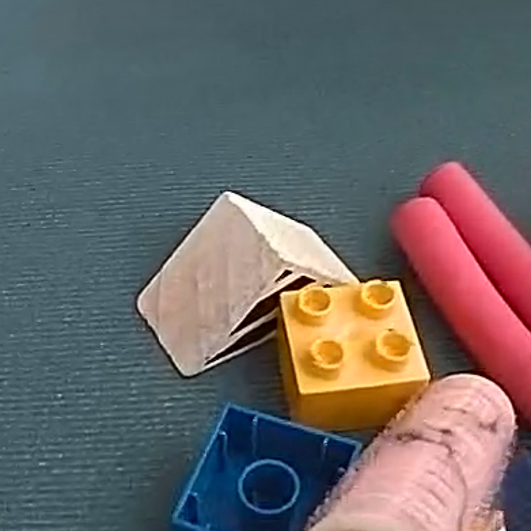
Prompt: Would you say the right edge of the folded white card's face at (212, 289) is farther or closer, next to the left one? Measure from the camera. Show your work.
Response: Normal (right, down, forward): (-0.56, -0.19, -0.81)
Result: Closer.

